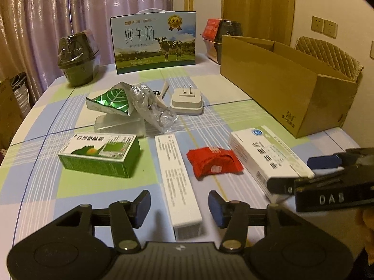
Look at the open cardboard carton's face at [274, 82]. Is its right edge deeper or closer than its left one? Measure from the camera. closer
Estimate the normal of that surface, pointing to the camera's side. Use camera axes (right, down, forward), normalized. x=-0.95, y=0.21, z=-0.22
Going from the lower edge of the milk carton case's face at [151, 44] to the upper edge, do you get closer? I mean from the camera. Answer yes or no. yes
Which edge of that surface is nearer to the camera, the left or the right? the left edge
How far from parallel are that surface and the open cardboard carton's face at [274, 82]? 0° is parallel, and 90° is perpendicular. 90 degrees
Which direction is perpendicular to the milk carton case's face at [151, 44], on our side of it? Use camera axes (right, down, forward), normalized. x=0.31, y=0.62, z=-0.72
